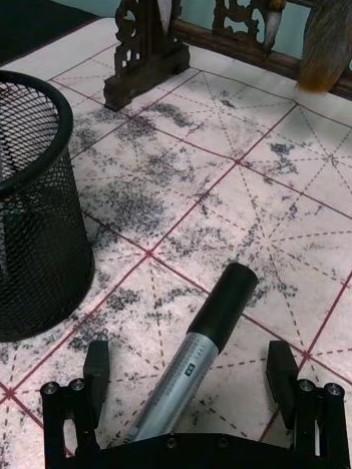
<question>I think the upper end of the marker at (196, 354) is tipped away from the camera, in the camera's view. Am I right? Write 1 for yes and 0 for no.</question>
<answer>1</answer>
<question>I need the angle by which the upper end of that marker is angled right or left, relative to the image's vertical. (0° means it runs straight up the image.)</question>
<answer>30 deg right</answer>
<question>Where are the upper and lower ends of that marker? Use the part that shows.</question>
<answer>(246, 267) and (139, 451)</answer>
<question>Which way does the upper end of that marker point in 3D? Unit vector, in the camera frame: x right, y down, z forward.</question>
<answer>[0.51, -0.67, 0.54]</answer>
